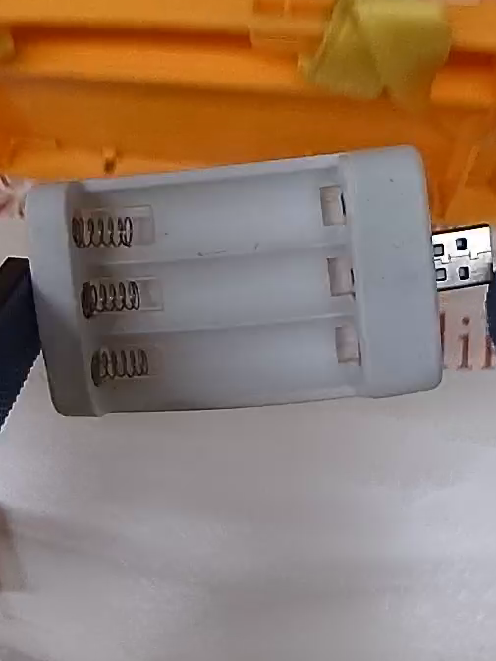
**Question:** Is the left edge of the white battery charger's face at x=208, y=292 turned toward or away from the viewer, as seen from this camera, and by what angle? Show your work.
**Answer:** Normal (right, down, forward): (-0.08, 0.20, -0.98)
Result: 9 degrees away from the viewer.

